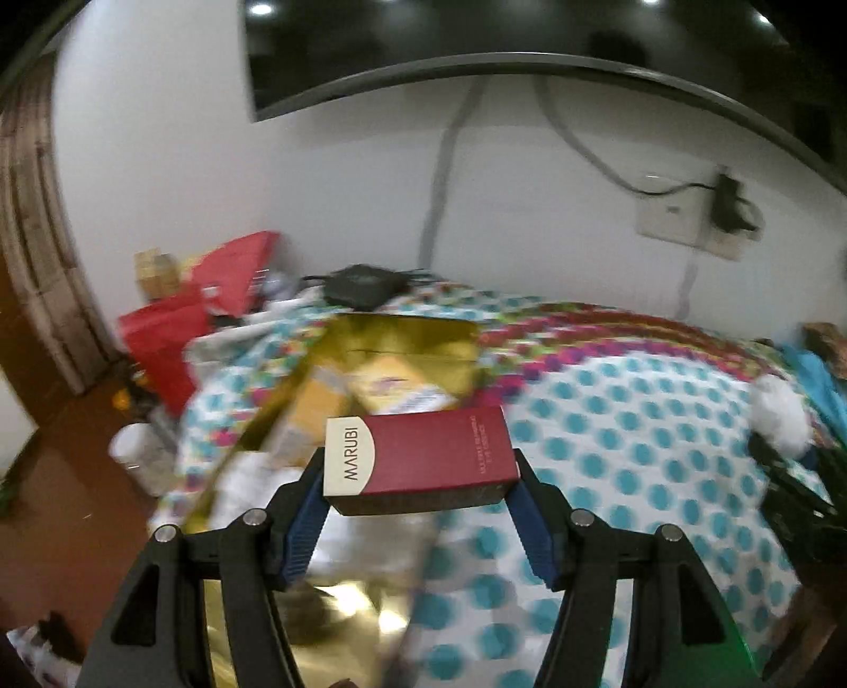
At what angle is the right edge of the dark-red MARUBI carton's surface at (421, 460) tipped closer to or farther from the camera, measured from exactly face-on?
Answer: 0°
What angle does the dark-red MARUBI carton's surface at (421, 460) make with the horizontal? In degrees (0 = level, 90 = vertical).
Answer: 14°
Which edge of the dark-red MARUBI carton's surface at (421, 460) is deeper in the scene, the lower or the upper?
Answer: The upper edge
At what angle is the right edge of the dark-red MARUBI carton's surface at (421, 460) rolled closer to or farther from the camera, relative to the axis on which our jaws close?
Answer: Closer to the camera by 1°
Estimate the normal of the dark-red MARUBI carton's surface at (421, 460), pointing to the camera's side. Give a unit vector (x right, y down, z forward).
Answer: (0.00, -0.66, -0.75)
